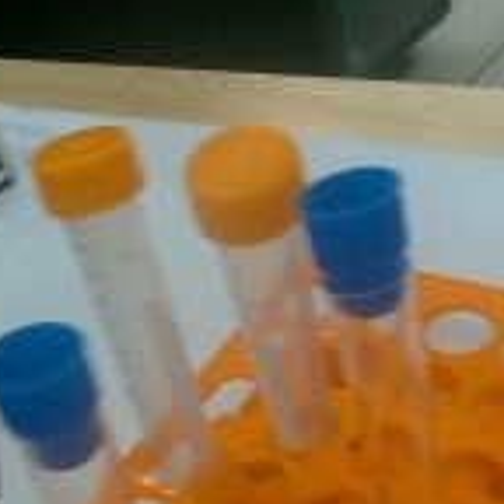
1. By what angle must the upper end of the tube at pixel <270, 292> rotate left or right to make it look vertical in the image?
turn it 13° right
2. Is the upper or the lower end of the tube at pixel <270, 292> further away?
the lower end
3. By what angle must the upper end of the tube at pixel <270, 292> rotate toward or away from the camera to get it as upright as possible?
turn it 9° away from the camera
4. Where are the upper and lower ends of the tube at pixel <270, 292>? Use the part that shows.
<232, 128> and <308, 449>
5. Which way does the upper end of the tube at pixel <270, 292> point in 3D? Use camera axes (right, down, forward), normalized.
[-0.18, -0.71, -0.68]
